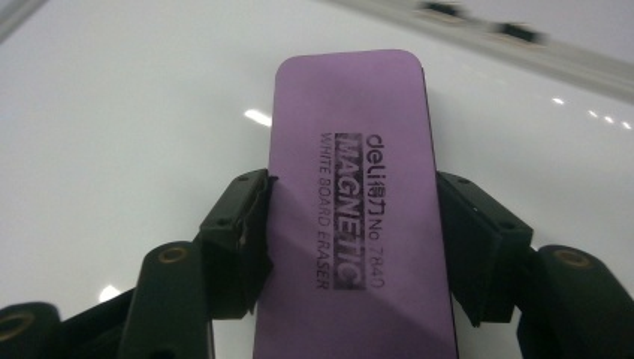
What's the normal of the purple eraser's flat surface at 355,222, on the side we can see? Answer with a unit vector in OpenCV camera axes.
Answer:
x=-0.12, y=-0.30, z=-0.94
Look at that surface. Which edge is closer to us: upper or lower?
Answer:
lower
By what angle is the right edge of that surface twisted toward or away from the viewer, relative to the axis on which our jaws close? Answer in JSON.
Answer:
{"direction": "toward", "degrees": 8}
